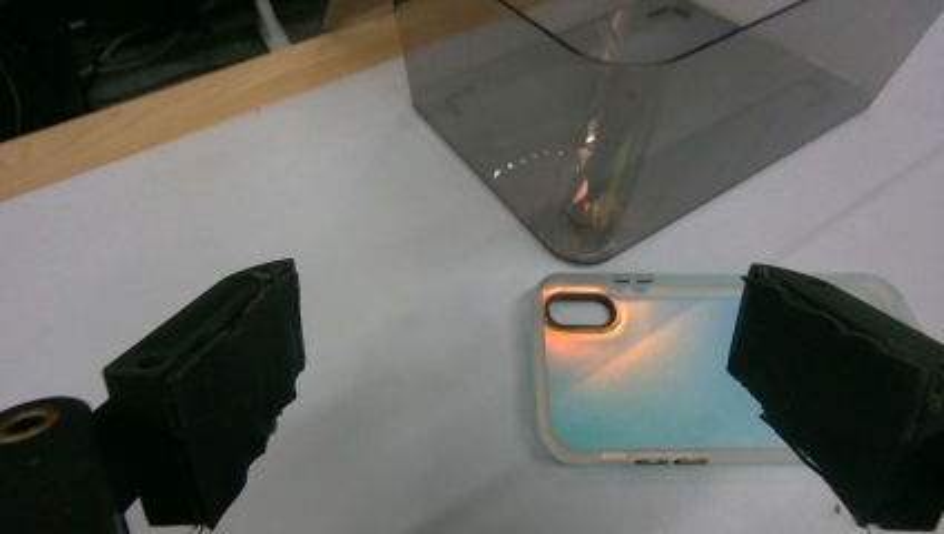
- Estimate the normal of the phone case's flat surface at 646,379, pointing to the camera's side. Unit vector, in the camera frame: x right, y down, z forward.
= (-0.04, -0.58, -0.81)
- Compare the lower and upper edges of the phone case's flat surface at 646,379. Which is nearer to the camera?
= the lower edge
